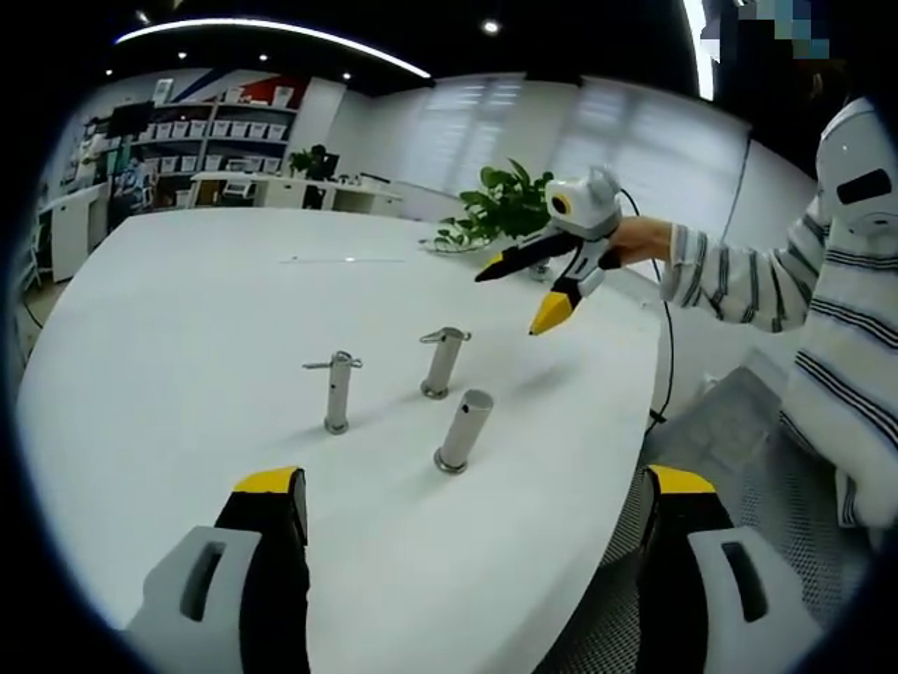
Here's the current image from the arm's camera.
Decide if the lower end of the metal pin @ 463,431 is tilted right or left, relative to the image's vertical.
Left.

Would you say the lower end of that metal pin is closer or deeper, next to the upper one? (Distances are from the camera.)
Deeper.

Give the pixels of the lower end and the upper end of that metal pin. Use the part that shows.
445,471 and 481,390

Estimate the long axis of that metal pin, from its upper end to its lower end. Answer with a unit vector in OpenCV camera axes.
x=-0.28, y=0.86, z=0.43

